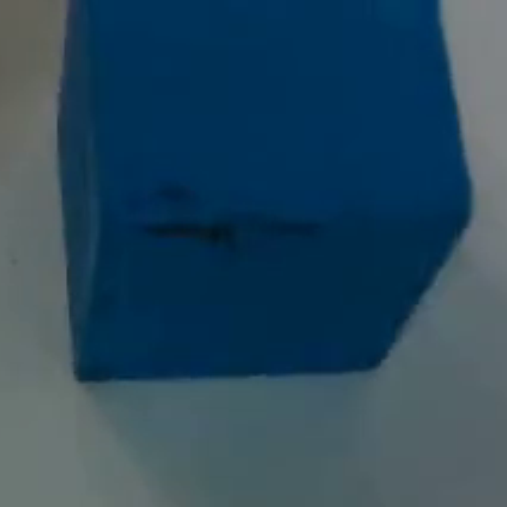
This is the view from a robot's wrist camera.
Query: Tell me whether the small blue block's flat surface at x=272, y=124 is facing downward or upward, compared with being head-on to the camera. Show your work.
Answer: Normal (right, down, forward): x=0.20, y=-0.52, z=-0.83
Result: Upward.
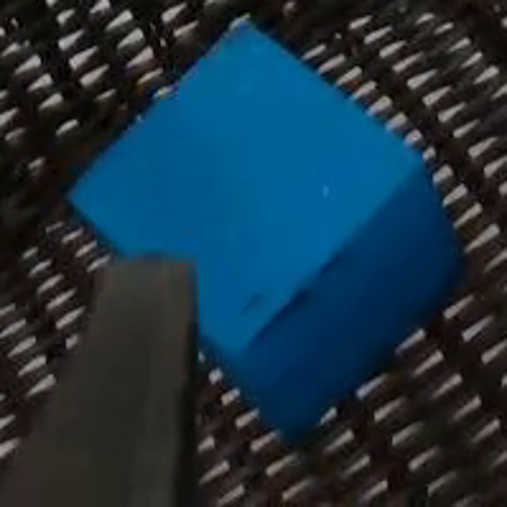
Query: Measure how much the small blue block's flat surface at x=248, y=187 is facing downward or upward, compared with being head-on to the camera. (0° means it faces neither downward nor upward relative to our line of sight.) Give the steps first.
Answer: Normal (right, down, forward): x=-0.13, y=-0.34, z=-0.93
Result: 23 degrees upward.
